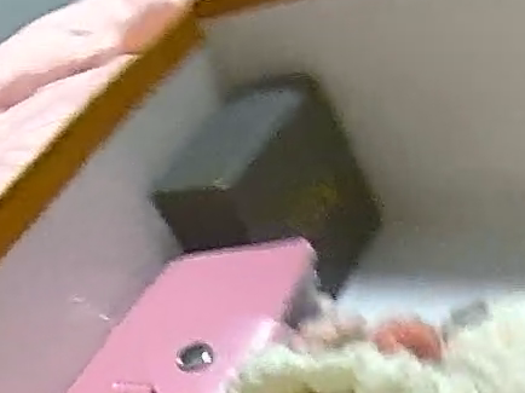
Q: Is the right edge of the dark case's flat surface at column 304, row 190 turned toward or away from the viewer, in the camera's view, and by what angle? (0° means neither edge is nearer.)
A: away from the viewer by 56 degrees
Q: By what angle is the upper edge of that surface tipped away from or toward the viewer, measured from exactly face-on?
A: away from the viewer by 8 degrees
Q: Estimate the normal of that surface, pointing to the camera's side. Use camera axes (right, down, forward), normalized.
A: [0.80, -0.08, -0.59]
